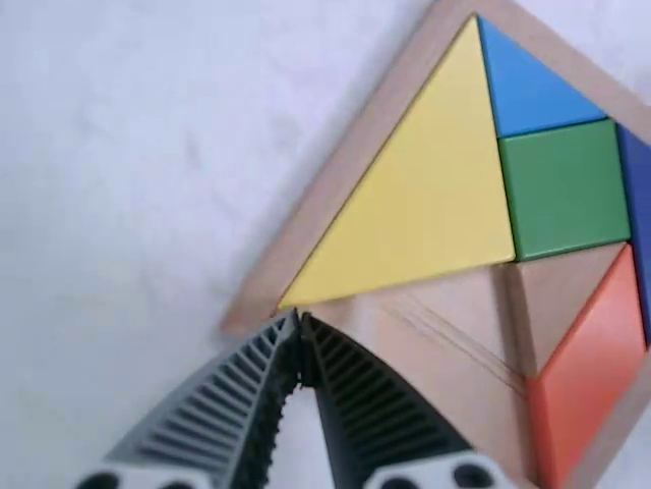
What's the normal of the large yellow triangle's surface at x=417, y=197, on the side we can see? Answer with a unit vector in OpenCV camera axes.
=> x=0.06, y=-0.02, z=-1.00
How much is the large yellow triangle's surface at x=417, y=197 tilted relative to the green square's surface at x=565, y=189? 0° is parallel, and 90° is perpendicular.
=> 1°
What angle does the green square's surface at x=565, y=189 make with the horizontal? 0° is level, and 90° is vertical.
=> 3°
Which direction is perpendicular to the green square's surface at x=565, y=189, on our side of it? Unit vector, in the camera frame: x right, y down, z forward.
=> x=0.07, y=-0.01, z=-1.00
